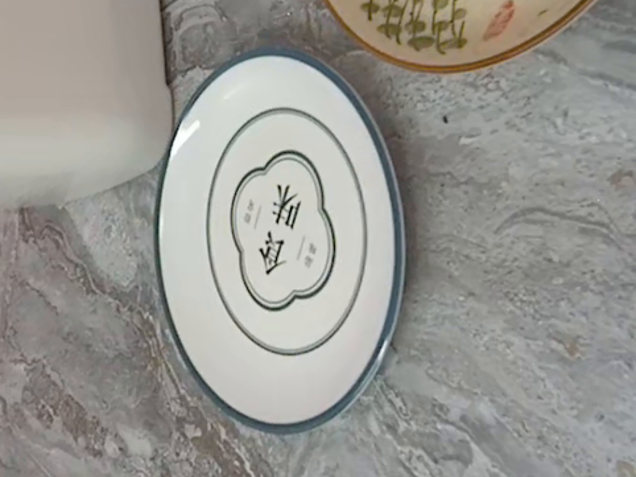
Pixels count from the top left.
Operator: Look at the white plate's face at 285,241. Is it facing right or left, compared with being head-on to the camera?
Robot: Left
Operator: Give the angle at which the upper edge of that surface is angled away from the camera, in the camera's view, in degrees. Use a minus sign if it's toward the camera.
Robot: -2
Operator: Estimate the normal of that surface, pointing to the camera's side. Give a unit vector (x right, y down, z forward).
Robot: [-0.68, 0.03, -0.73]
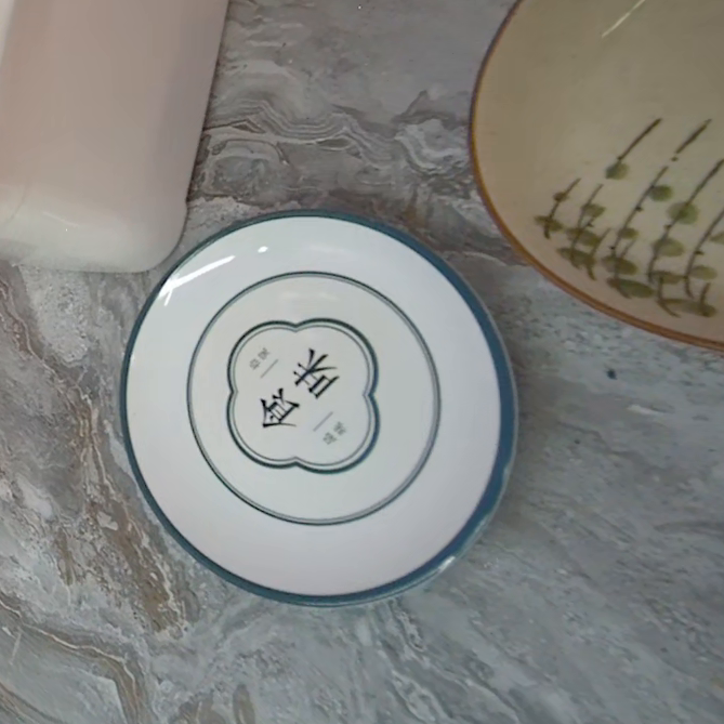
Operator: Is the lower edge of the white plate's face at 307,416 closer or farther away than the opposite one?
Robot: Closer
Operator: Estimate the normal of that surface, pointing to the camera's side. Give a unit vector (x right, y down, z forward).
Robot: [-0.47, -0.17, -0.87]
